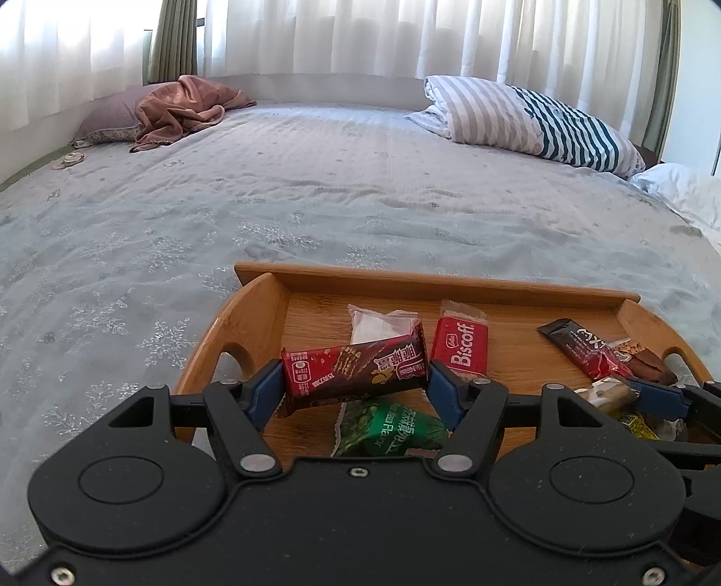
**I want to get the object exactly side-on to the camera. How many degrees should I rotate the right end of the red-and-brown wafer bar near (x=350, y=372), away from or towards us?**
Turn it towards us by 6 deg.

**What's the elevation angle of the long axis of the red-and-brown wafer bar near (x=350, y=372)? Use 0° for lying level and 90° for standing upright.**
6 deg.

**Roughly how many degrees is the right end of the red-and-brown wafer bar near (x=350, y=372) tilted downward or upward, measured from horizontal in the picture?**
Up by 10 deg.

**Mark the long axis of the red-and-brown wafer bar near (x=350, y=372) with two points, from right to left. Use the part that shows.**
(x=429, y=357) and (x=270, y=385)

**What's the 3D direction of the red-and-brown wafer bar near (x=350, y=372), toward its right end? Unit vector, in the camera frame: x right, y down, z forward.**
(0.98, -0.15, 0.16)

